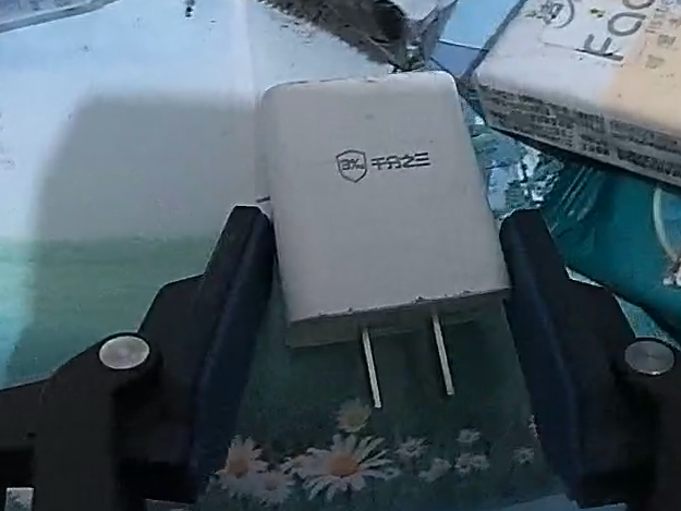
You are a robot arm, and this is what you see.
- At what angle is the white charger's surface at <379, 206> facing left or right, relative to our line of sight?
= 6 degrees right
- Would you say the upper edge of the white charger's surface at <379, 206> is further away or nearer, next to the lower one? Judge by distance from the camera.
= further away
